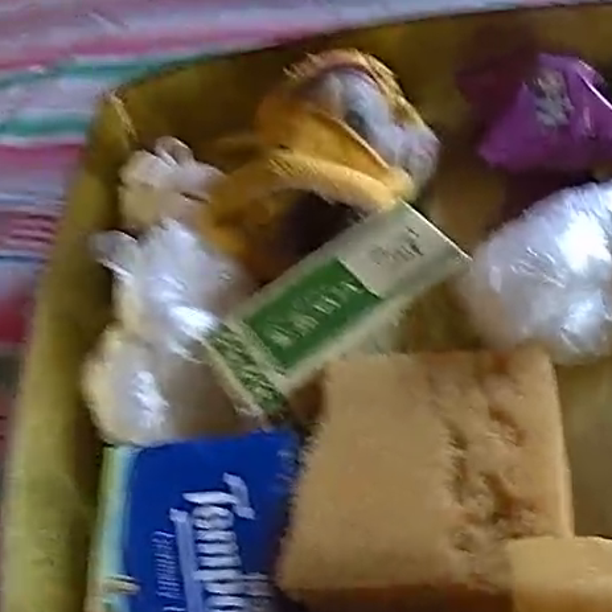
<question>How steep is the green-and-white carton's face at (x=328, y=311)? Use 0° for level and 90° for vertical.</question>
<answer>7°</answer>
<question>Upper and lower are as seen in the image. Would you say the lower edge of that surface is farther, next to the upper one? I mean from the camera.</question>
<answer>no</answer>
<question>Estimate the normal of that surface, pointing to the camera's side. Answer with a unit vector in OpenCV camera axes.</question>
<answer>(-0.26, -0.60, -0.76)</answer>
